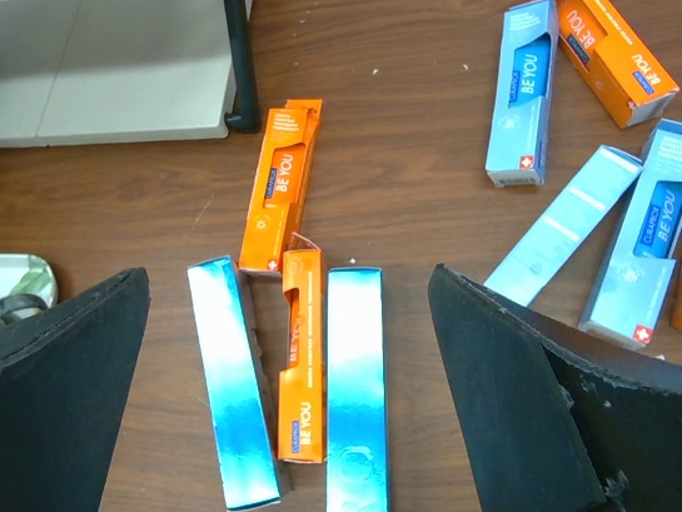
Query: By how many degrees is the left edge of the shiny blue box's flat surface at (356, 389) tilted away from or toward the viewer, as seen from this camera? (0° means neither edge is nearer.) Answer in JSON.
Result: {"direction": "away", "degrees": 7}
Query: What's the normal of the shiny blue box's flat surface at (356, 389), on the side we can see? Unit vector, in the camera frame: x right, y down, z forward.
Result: [-0.15, -0.27, -0.95]
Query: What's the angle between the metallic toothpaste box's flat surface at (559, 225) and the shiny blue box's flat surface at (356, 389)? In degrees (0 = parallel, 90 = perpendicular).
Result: 2 degrees
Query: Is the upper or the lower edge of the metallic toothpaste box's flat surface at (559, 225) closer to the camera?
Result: Lower
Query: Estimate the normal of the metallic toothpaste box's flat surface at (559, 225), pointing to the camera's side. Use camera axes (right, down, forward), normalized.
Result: [-0.19, -0.26, -0.95]
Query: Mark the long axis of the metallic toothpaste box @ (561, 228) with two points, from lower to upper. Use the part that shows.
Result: (500, 297) and (629, 153)
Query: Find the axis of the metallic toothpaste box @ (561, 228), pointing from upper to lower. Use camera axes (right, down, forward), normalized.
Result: [-0.68, 0.73, -0.07]
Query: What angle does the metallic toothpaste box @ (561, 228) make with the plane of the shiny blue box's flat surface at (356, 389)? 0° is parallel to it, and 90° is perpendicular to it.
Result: 2 degrees
